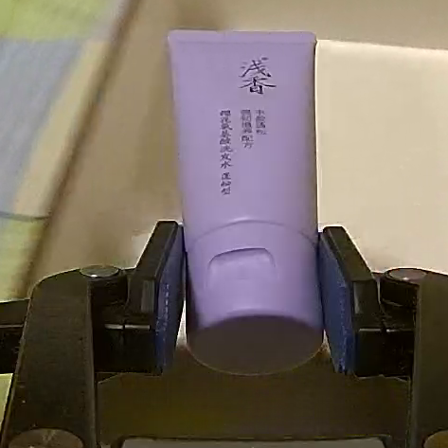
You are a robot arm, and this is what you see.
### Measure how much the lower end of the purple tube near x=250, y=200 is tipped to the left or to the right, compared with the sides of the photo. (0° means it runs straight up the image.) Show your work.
Ends: lower x=257, y=374; upper x=243, y=26
Result: right by 2°

